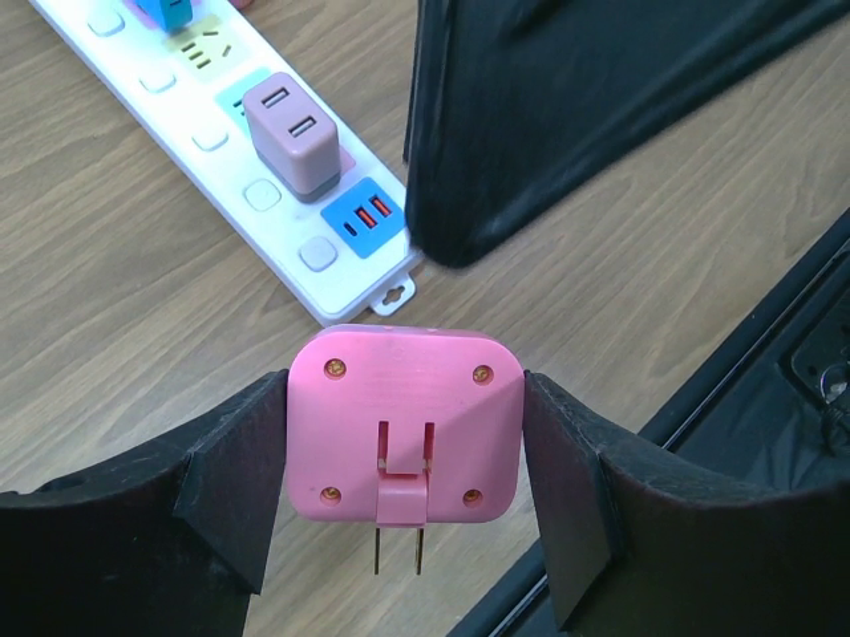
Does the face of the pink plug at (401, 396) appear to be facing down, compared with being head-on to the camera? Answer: yes
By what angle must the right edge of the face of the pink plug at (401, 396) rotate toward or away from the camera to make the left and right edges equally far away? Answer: turn it toward the camera by 3°
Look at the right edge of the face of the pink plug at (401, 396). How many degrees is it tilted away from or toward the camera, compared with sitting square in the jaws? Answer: away from the camera by 6°
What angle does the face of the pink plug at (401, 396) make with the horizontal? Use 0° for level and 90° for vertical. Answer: 19°
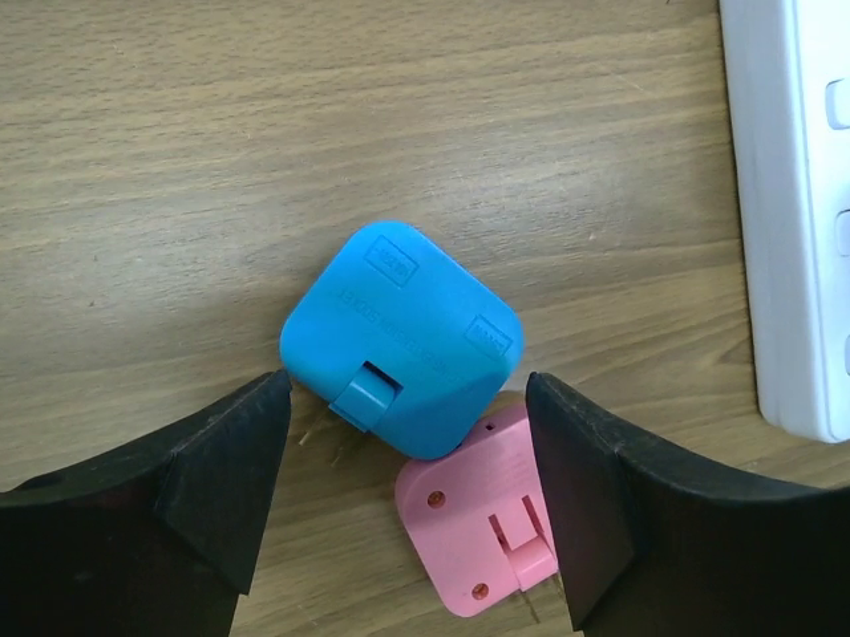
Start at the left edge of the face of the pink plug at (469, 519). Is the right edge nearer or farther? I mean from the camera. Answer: farther
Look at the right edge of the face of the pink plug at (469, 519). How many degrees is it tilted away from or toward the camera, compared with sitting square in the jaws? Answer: away from the camera by 13°
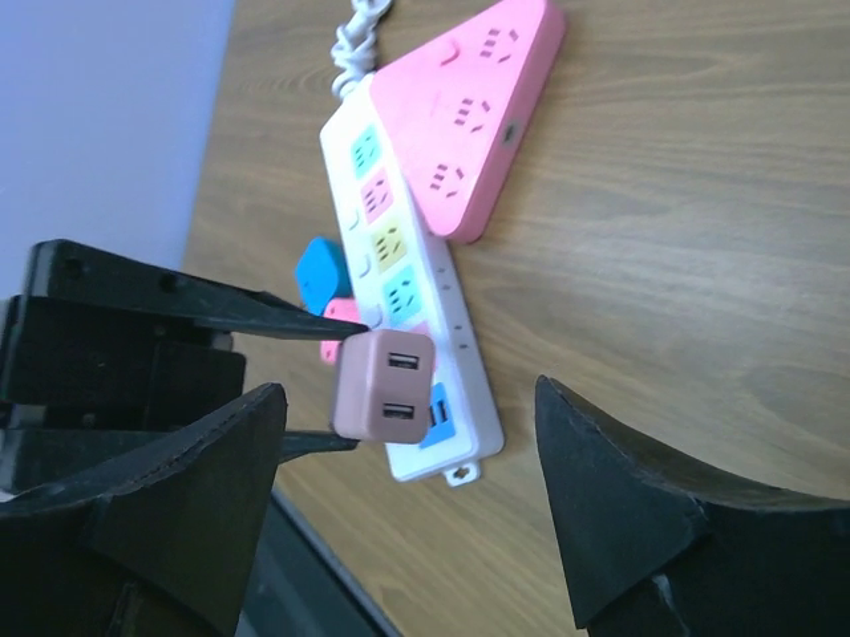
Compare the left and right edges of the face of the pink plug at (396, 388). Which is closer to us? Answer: the left edge
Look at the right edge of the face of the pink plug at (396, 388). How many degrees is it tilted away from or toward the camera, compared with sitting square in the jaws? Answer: away from the camera by 28°
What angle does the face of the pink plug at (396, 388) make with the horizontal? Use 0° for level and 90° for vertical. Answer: 73°
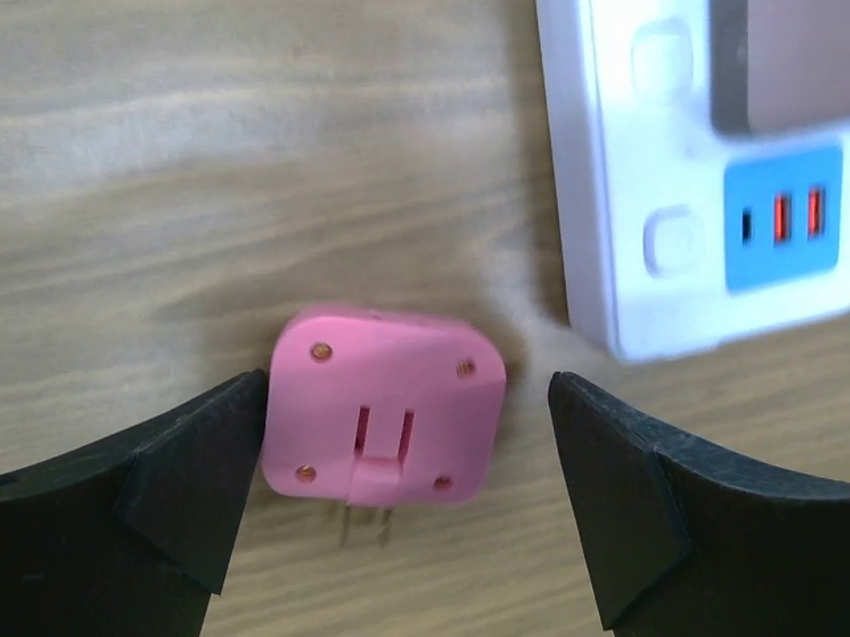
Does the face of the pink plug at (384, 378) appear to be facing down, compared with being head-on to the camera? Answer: yes
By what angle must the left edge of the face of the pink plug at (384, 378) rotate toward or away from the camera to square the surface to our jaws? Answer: turn it away from the camera by 7°
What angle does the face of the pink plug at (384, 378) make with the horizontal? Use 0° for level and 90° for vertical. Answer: 2°
